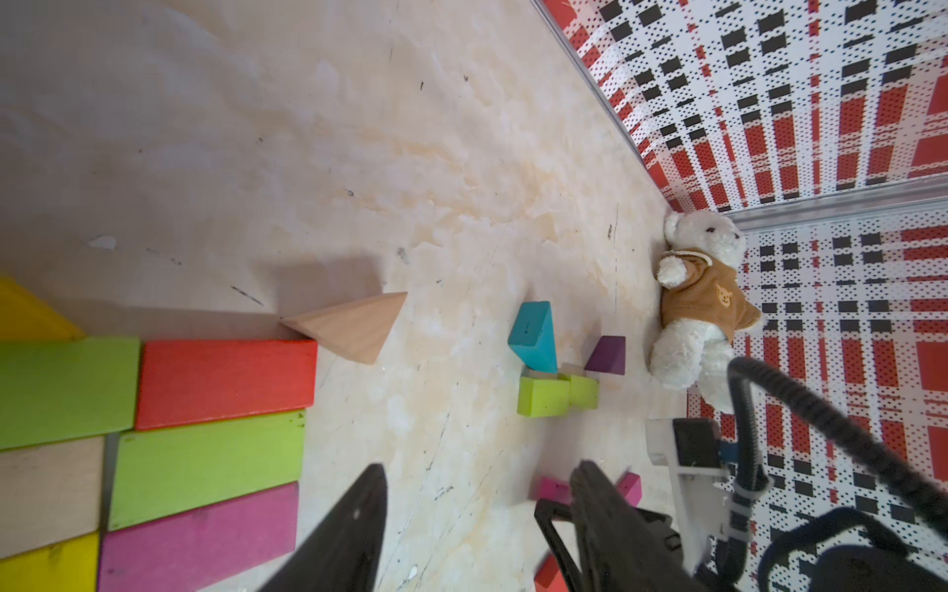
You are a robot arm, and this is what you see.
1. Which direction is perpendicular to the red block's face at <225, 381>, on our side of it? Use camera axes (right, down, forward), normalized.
(0.69, -0.04, -0.72)
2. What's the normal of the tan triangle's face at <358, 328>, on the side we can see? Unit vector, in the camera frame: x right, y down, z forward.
(0.69, -0.04, -0.73)
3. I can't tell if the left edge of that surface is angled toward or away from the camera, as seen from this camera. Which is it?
toward
